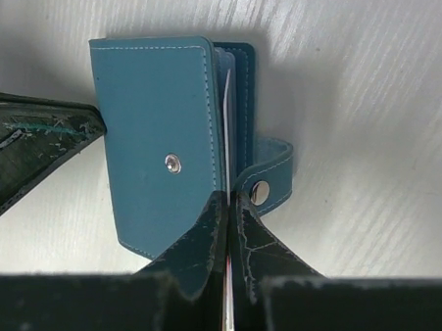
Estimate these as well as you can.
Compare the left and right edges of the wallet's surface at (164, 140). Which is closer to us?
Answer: Right.
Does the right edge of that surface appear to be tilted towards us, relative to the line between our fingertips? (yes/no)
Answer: Yes.
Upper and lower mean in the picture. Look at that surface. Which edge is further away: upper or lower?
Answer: Lower.
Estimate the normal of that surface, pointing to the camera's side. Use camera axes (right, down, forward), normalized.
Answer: (-0.58, 0.29, -0.76)
